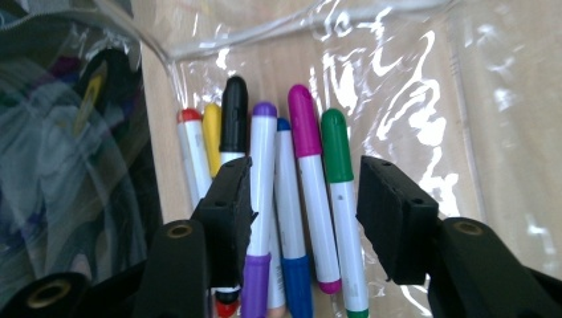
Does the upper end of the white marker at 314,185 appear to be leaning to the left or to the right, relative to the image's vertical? Left
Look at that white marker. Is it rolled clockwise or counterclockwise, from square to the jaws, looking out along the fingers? CCW
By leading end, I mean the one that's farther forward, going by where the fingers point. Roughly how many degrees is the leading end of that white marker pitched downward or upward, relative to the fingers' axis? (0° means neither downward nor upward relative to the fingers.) Up by 72 degrees
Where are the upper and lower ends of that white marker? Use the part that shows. 299,84 and 330,293
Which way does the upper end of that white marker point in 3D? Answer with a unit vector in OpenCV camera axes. x=-0.15, y=-0.99, z=0.00
